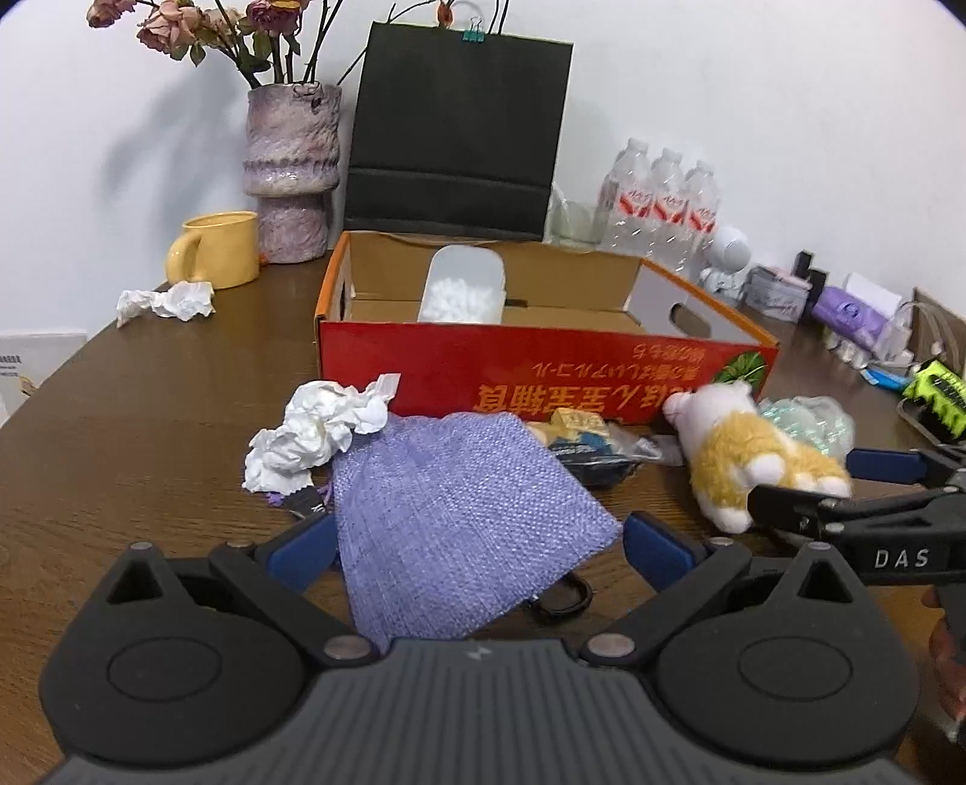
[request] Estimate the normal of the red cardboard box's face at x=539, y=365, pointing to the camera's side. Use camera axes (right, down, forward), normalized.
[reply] x=0.23, y=0.56, z=-0.80
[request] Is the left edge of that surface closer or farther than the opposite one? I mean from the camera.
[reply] Closer
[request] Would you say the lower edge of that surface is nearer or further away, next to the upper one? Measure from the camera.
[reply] Further away
